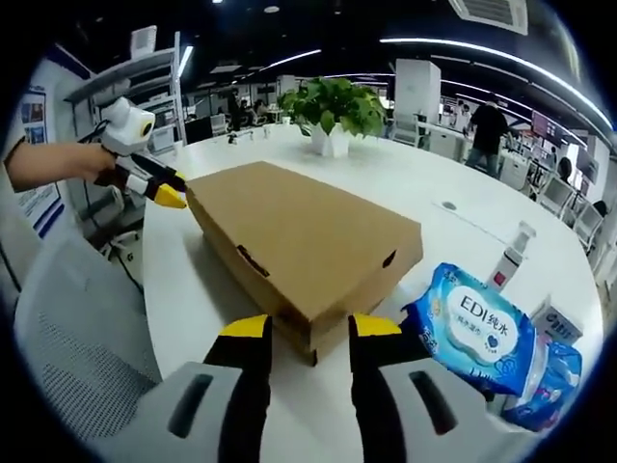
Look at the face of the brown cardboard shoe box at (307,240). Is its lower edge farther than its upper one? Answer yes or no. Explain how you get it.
Normal (right, down, forward): (-0.02, -0.79, -0.61)
Result: no
